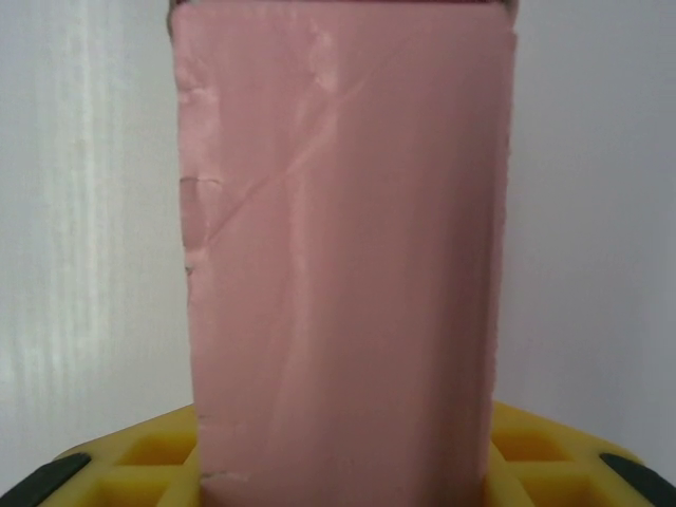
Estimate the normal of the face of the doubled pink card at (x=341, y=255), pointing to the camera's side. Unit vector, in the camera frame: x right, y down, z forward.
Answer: x=0.02, y=0.10, z=-0.99
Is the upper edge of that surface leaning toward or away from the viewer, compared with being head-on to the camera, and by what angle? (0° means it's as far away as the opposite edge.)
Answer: 6 deg toward the viewer
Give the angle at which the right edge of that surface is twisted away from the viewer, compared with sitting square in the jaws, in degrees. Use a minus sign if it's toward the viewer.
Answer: 2
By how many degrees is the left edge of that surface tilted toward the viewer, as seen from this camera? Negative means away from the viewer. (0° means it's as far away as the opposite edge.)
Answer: 2
